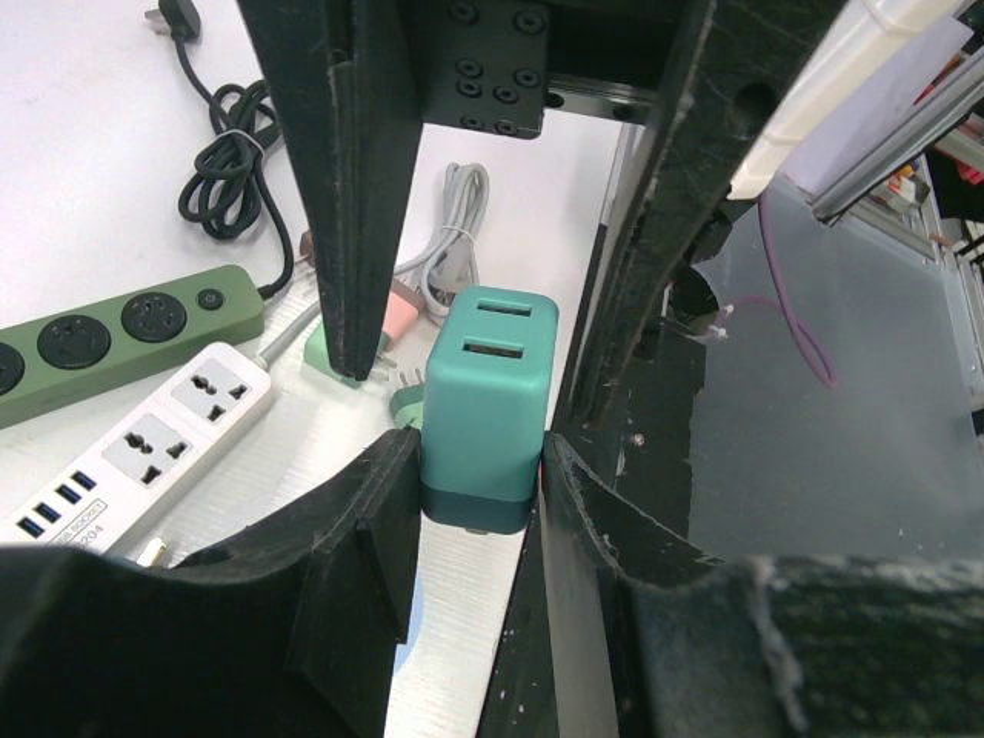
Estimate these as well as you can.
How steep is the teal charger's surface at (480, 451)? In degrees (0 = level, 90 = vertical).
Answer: 66 degrees
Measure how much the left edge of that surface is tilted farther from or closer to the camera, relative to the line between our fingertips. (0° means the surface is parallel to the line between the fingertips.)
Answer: 6 degrees farther
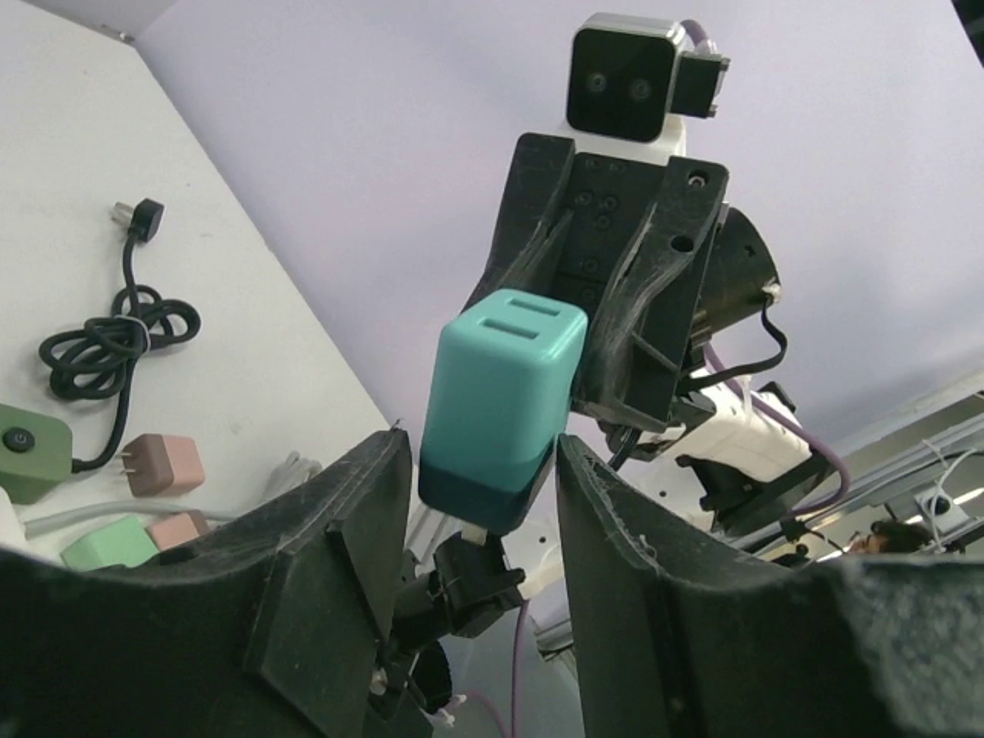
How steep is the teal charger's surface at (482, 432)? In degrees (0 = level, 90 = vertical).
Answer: 78 degrees
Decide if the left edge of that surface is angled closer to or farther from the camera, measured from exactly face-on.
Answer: farther
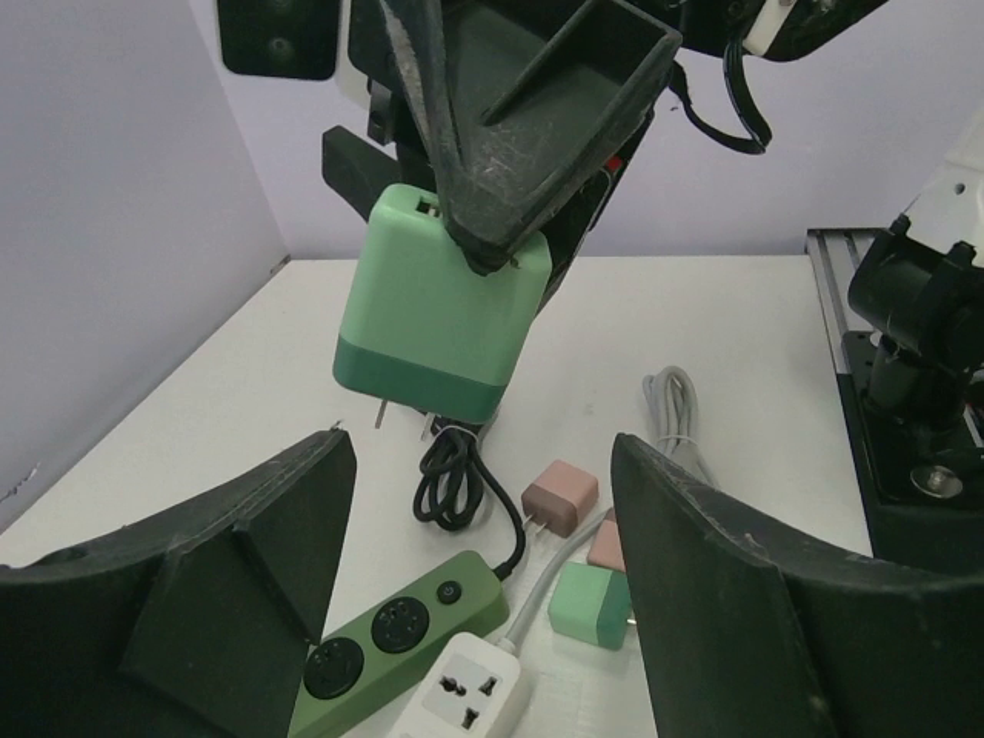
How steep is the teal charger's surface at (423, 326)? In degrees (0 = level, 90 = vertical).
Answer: 80 degrees
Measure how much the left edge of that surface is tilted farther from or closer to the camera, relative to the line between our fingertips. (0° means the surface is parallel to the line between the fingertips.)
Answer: 2 degrees closer
